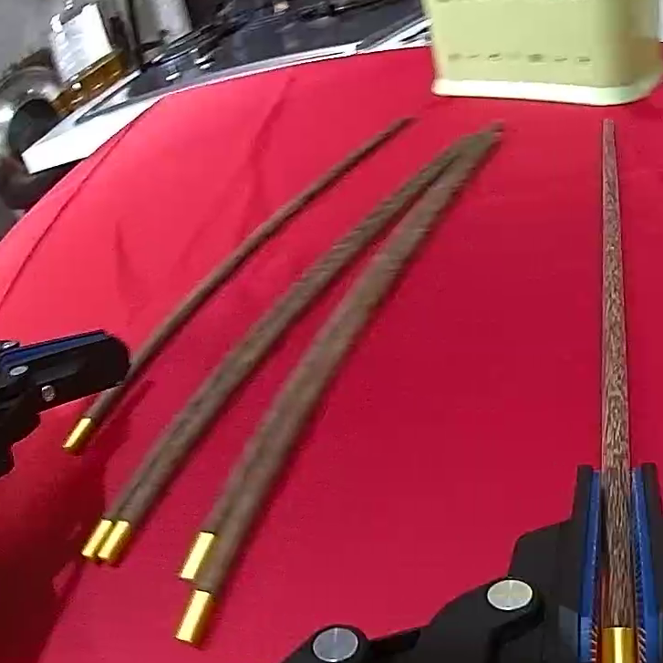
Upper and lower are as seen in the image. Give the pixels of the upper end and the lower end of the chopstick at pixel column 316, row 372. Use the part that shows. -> column 497, row 125 and column 180, row 640
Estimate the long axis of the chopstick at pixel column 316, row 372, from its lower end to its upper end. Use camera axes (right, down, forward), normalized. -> (0.50, -0.71, 0.51)
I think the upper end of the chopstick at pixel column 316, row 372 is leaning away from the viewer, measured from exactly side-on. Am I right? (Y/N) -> Y
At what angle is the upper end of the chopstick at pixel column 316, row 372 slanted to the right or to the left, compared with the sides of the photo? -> Right by 32 deg
